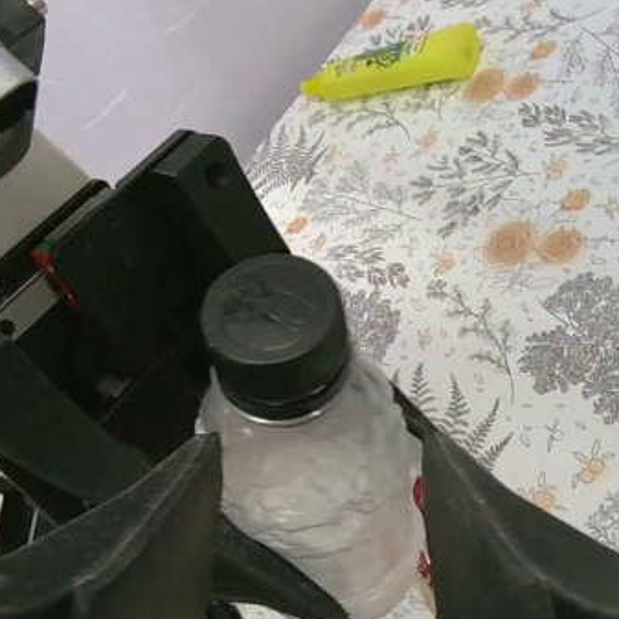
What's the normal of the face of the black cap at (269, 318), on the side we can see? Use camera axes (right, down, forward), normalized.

x=-0.20, y=-0.60, z=-0.78

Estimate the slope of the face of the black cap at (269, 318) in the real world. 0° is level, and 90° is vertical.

24 deg

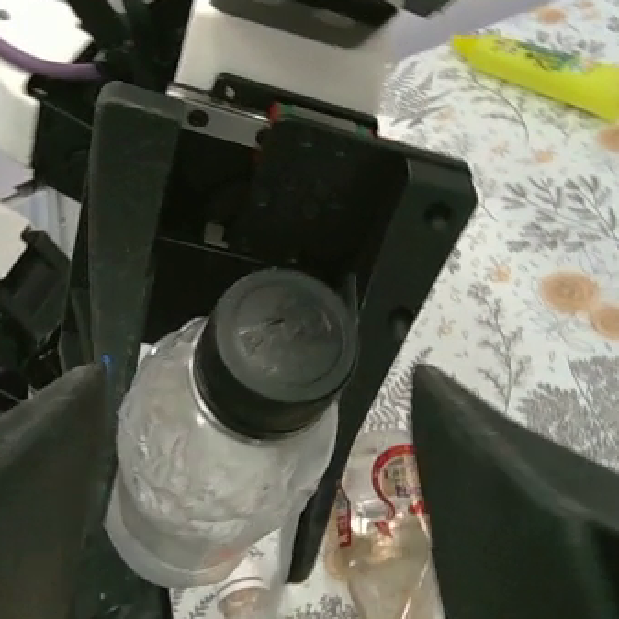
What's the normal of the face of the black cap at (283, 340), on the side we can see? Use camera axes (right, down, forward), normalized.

x=0.20, y=-0.45, z=-0.87

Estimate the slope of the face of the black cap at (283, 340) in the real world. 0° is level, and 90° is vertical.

28 deg

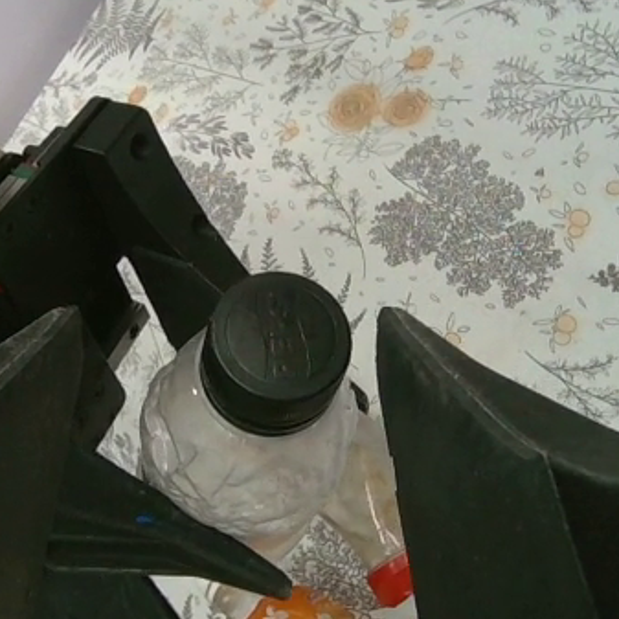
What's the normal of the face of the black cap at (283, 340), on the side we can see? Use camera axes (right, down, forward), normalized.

x=0.10, y=-0.41, z=-0.91

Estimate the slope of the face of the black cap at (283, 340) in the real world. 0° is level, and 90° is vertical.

35 deg

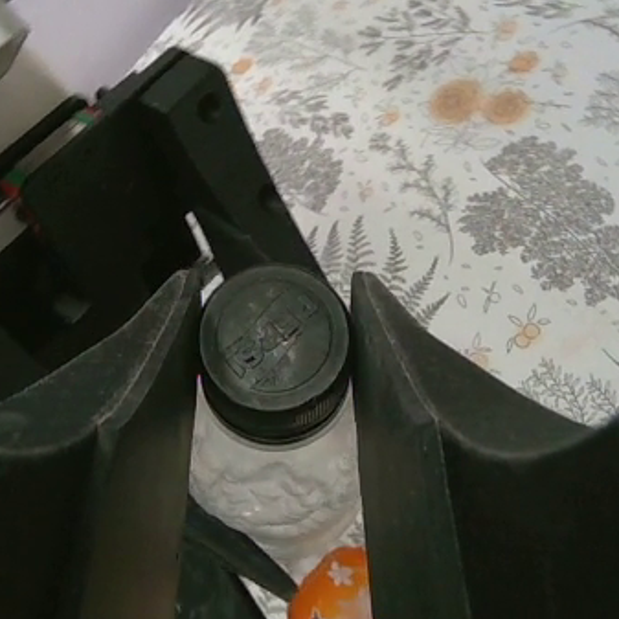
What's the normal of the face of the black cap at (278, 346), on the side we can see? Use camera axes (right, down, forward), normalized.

x=-0.02, y=-0.27, z=-0.96

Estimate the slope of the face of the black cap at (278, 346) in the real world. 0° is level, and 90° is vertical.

29 deg

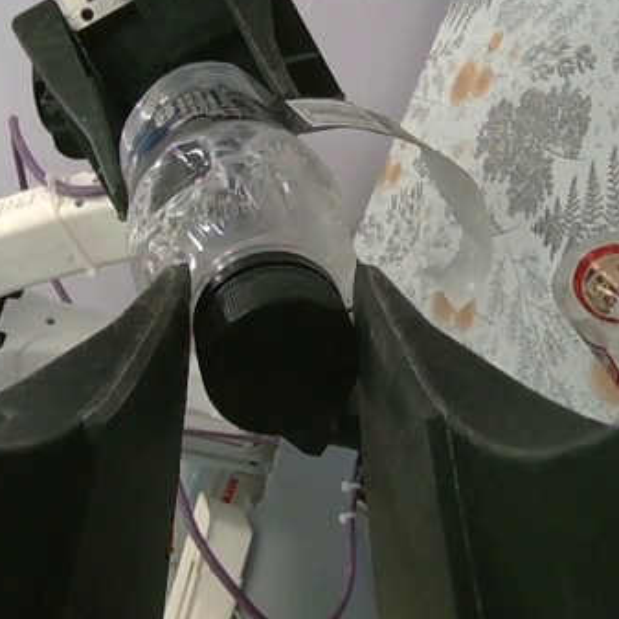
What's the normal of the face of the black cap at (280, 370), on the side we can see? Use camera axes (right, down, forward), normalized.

x=0.15, y=0.45, z=-0.88

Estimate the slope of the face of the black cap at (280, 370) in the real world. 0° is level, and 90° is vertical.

89 deg

